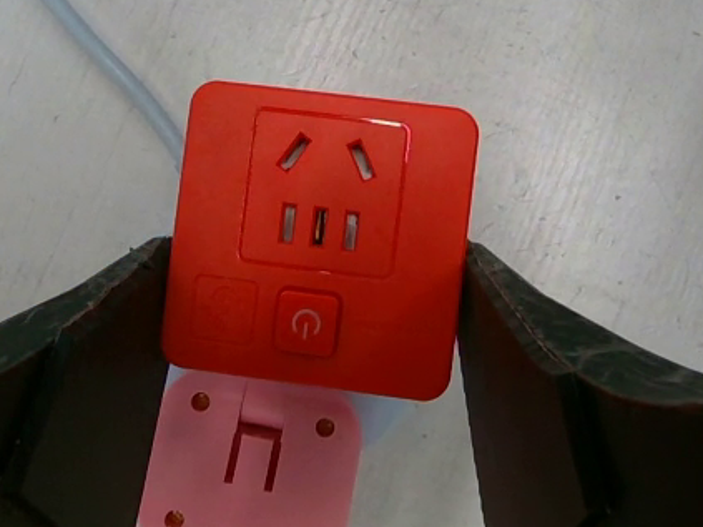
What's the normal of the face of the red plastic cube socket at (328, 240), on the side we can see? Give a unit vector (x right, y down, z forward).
[-0.02, 0.07, -1.00]
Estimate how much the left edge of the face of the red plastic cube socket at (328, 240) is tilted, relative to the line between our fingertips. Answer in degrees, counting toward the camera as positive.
-1
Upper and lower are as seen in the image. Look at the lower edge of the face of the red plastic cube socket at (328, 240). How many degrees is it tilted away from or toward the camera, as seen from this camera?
away by 2°
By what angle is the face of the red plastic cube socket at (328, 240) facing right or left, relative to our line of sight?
left by 3°
